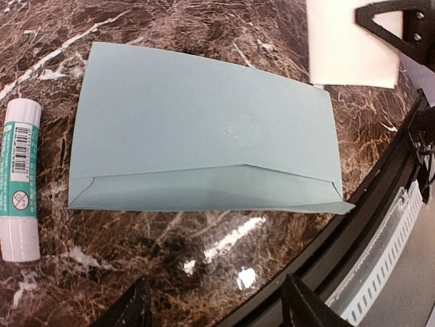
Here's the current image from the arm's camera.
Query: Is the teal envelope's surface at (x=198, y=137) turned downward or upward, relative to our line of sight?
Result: up
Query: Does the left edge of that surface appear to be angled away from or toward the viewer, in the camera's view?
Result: toward
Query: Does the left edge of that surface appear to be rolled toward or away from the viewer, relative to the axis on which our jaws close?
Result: toward
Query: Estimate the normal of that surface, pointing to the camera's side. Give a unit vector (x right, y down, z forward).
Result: (0.37, -0.22, -0.90)
